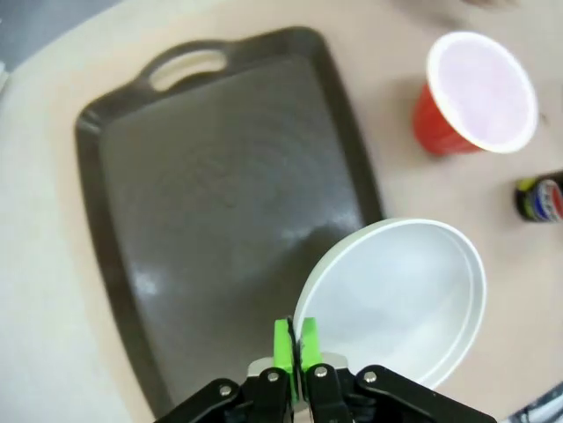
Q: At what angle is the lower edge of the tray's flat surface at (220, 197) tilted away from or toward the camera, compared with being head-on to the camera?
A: 5° toward
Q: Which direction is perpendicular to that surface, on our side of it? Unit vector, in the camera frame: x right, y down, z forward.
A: x=-0.07, y=-0.04, z=-1.00
